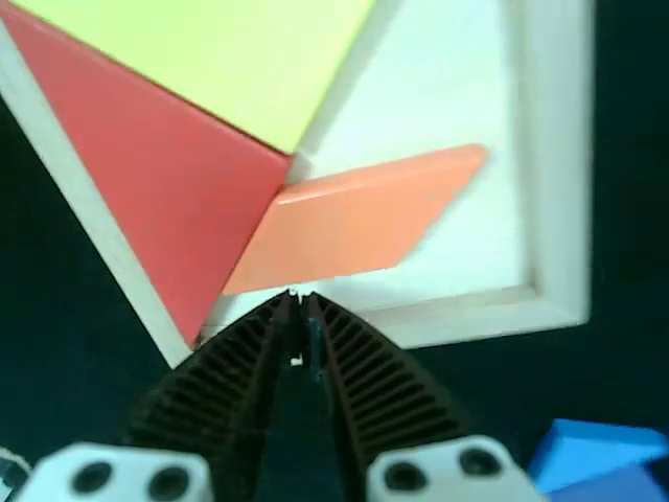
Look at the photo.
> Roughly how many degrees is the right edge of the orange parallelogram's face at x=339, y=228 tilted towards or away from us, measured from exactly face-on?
Towards by 6°
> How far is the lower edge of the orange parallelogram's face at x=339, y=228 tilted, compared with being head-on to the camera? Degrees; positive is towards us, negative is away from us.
-30
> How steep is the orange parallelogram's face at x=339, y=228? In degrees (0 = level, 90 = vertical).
1°
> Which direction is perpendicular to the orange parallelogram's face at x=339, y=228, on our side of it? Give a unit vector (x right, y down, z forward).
(-0.11, 0.54, -0.84)
